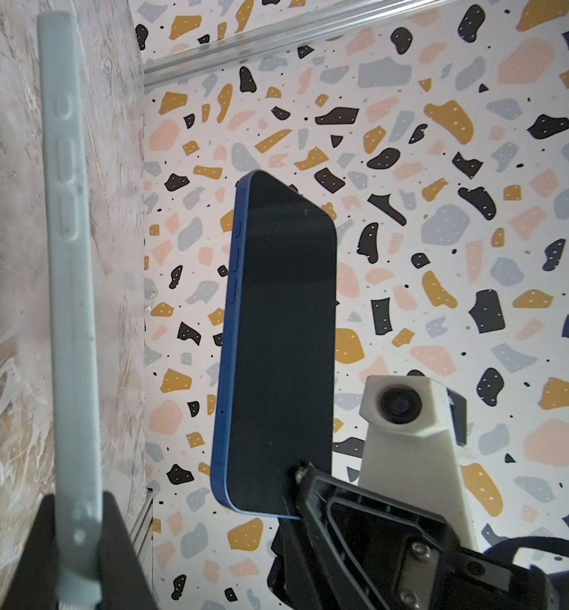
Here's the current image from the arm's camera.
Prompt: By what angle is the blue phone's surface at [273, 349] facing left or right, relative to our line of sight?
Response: 56 deg right

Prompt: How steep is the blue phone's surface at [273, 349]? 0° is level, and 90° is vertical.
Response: 45 deg

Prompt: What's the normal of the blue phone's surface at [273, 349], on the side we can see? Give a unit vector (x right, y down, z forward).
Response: (0.83, -0.13, -0.54)

